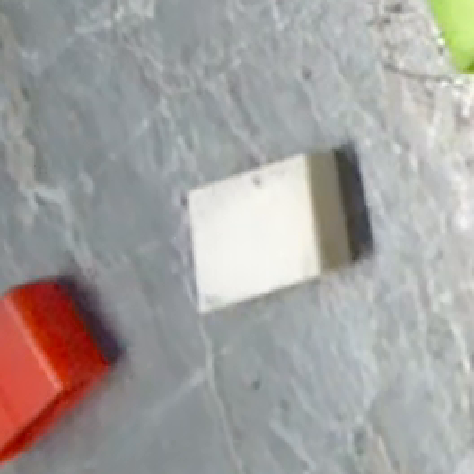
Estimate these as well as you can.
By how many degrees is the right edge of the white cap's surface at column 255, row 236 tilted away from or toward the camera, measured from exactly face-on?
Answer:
34 degrees toward
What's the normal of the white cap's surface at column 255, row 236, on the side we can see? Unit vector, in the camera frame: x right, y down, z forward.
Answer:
(-0.57, 0.03, -0.82)
